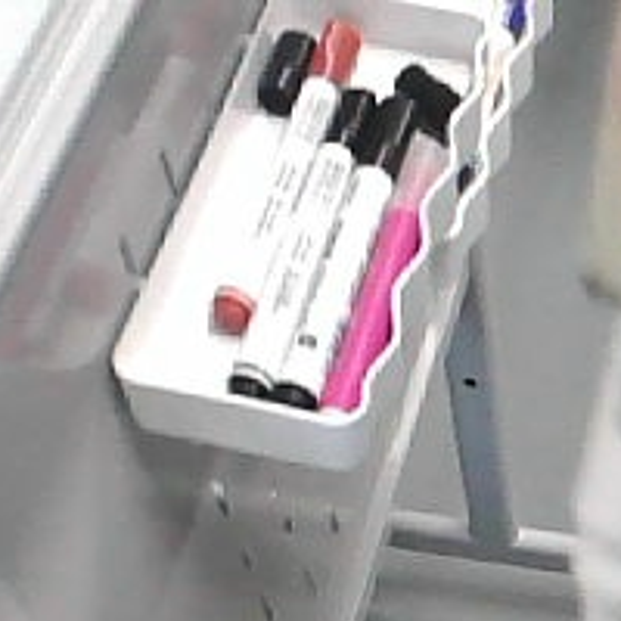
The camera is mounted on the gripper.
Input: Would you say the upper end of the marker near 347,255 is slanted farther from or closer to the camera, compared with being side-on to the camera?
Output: Farther.
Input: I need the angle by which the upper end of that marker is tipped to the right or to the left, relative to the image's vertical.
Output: Right by 19 degrees.
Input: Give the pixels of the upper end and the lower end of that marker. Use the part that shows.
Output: 401,95 and 296,406
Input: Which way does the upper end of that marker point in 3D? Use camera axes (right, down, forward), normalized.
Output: x=0.27, y=-0.73, z=0.63
